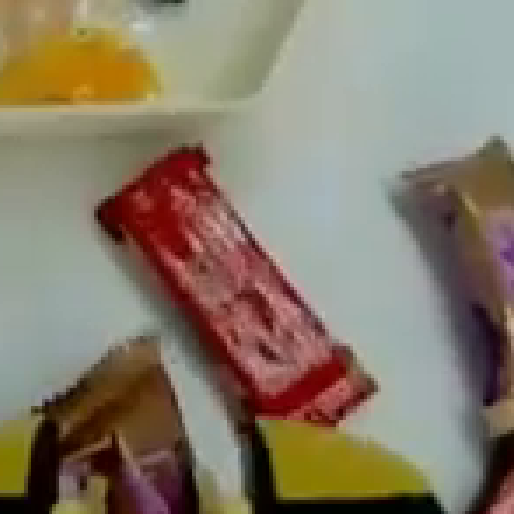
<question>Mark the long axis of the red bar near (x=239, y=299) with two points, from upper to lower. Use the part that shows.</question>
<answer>(x=143, y=172) and (x=335, y=423)</answer>
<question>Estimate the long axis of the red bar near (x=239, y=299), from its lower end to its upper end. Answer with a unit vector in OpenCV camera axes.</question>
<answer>(-0.60, -0.77, 0.19)</answer>
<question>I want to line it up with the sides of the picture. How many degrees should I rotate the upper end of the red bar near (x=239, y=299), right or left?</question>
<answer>Turn it 37 degrees right.</answer>
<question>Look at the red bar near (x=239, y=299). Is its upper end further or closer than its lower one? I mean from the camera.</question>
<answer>Further.</answer>
